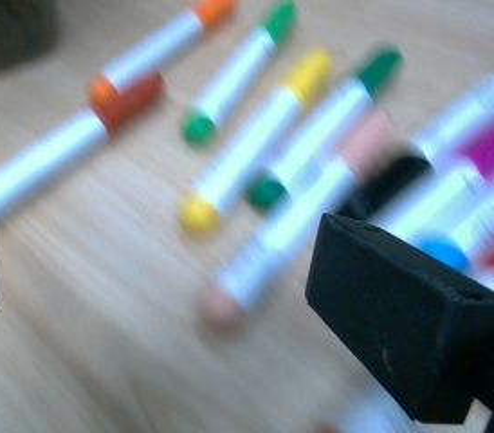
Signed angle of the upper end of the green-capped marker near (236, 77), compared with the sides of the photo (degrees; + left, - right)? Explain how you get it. Ends: upper (293, 3); lower (187, 140)
Result: -38
